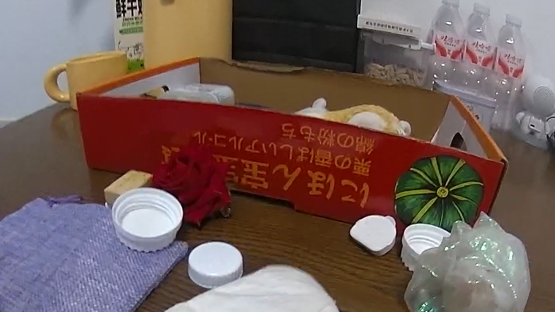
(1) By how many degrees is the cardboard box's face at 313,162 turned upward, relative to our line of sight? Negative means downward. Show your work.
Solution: Normal (right, down, forward): x=-0.29, y=0.38, z=-0.88
Result: -24
